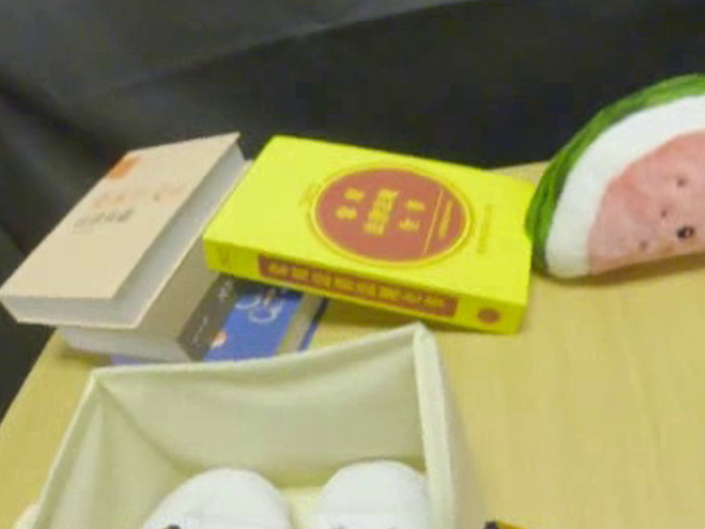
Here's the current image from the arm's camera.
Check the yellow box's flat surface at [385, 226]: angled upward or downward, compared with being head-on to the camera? upward
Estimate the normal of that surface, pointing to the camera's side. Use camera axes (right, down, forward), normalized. x=0.03, y=-0.66, z=-0.75
